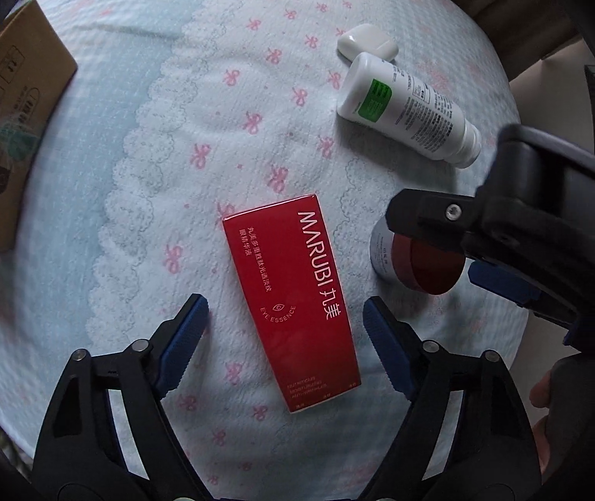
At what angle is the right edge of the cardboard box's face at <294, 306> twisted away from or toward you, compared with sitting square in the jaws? Away by 9 deg.
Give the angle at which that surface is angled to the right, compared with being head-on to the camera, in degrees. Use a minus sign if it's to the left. 12
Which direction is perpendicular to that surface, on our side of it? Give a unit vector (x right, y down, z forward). x=0.22, y=0.05, z=-0.97
